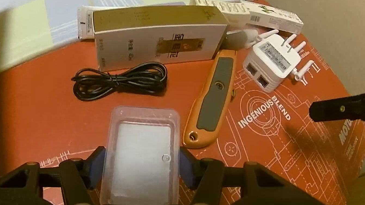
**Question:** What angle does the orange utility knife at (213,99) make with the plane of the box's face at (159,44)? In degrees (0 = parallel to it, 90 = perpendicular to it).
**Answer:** 50 deg

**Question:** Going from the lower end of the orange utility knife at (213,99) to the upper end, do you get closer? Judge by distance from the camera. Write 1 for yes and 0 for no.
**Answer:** 0

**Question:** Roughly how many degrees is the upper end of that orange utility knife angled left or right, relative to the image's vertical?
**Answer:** 20 deg right

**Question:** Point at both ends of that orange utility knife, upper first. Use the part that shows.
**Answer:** (229,48) and (193,149)

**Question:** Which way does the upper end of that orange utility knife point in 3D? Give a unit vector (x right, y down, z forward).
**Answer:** x=0.36, y=-0.74, z=0.57

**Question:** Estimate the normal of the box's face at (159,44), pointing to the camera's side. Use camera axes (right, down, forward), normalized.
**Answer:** x=0.31, y=0.84, z=-0.45

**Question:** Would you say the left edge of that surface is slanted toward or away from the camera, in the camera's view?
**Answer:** toward the camera

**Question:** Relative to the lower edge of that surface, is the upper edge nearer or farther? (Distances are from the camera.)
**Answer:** nearer

